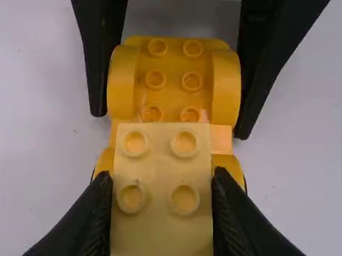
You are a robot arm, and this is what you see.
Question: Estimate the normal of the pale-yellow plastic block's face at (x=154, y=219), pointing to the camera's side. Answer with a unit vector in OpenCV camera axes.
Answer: x=-0.07, y=-0.22, z=-0.97

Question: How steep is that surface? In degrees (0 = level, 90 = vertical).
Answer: 5 degrees

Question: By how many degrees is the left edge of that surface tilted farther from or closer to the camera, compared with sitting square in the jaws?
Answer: 6 degrees farther from the camera

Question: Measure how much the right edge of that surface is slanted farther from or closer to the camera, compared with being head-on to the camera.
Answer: 7 degrees closer to the camera

